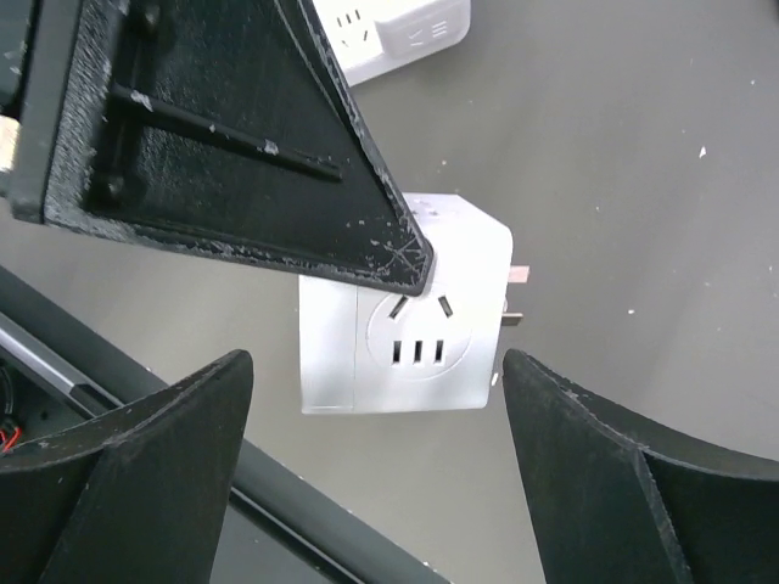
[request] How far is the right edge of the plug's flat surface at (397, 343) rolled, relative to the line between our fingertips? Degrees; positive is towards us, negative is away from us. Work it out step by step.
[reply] Normal (right, down, forward): (0.07, 0.31, -0.95)
Line between the fingertips: (1.00, 0.01, 0.01)
Result: -3
